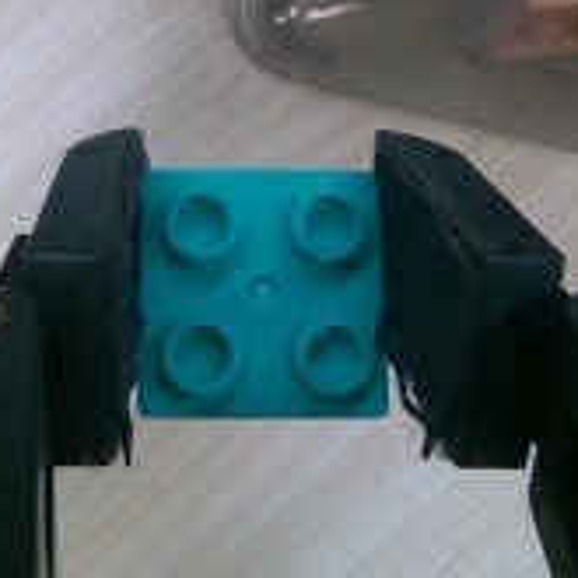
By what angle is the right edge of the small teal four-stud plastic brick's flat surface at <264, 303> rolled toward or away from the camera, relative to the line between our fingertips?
0°.

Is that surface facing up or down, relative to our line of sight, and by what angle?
Up by 1°.

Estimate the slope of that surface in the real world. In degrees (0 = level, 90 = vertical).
9°.

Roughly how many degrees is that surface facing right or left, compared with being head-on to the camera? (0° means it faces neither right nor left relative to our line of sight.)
Right by 6°.

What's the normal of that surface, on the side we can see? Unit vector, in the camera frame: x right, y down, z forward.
x=0.13, y=-0.03, z=-0.99

